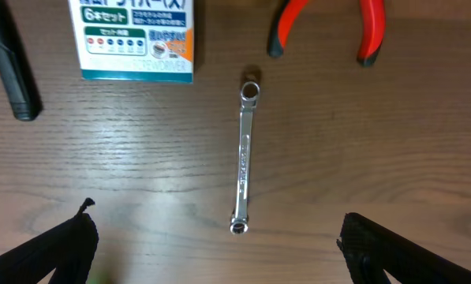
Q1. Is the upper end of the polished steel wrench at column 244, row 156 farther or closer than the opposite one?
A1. Closer

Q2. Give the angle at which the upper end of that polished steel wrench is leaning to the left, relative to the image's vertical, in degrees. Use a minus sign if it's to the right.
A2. -3

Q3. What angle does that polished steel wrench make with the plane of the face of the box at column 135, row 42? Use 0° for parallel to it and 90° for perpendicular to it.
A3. 6 deg

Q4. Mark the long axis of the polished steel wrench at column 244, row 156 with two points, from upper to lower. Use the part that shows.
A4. column 248, row 81 and column 240, row 234

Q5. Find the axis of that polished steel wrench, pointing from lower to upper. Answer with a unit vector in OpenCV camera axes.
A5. x=0.03, y=-0.92, z=-0.40

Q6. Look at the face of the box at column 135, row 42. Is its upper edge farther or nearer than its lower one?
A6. Nearer

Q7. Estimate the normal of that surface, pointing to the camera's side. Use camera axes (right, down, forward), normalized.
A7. x=0.12, y=0.49, z=-0.86

